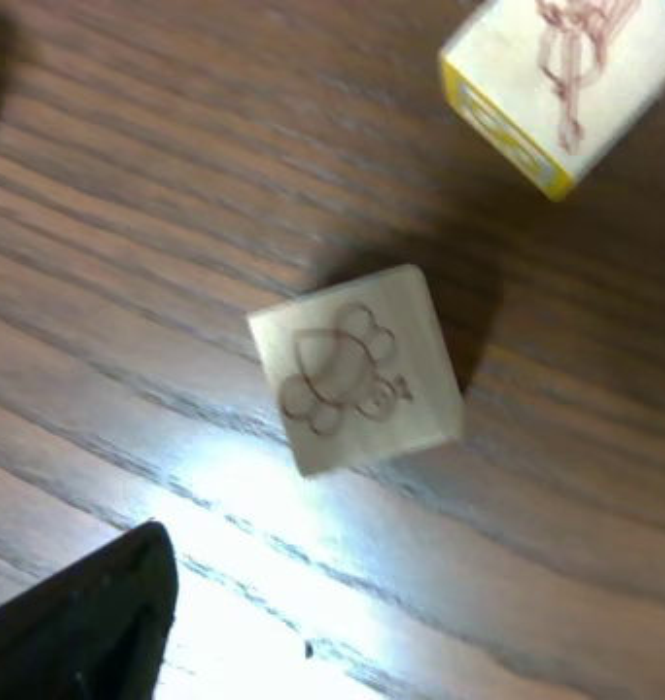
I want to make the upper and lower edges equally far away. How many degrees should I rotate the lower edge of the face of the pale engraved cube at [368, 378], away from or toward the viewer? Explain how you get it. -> Normal (right, down, forward): (-0.22, 0.09, -0.97)
Result: turn it 8 degrees toward the viewer
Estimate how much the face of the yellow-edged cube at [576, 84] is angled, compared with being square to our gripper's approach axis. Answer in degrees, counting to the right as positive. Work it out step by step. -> Normal (right, down, forward): (-0.23, 0.16, -0.96)
Fingers: (0.15, -0.42, 0.90)
Result: -4
